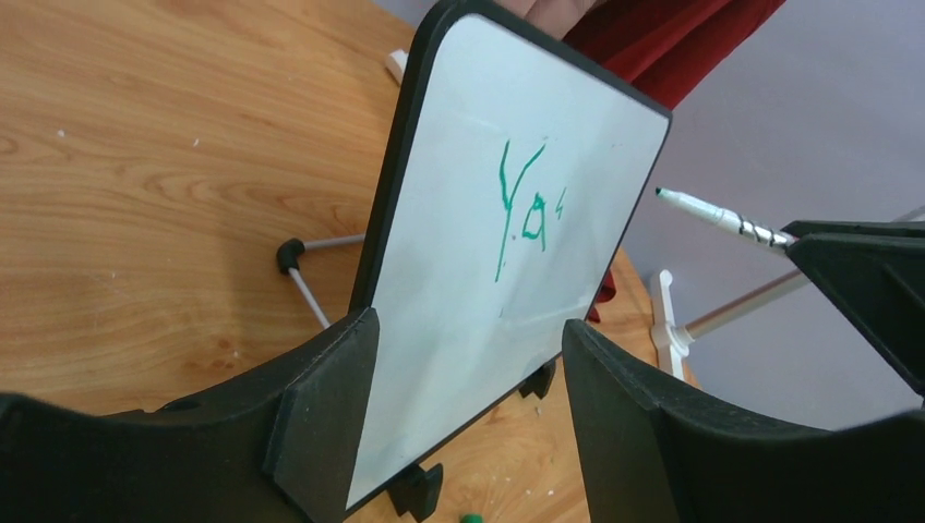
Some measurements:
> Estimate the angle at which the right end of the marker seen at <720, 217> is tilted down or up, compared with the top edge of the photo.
down by 23°
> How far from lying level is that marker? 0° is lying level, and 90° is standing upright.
28°
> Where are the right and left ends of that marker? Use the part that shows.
<792, 248> and <656, 190>
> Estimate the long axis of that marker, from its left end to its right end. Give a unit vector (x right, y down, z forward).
[0.91, 0.40, -0.10]
